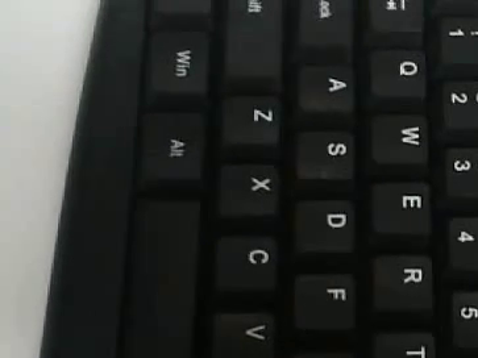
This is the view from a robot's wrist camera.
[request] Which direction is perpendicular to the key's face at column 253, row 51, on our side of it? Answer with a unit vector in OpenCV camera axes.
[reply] x=-0.14, y=-0.39, z=-0.91
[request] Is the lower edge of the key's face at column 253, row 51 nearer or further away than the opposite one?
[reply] nearer
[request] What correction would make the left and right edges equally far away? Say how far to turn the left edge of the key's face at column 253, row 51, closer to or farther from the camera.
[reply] turn it closer to the camera by 7 deg
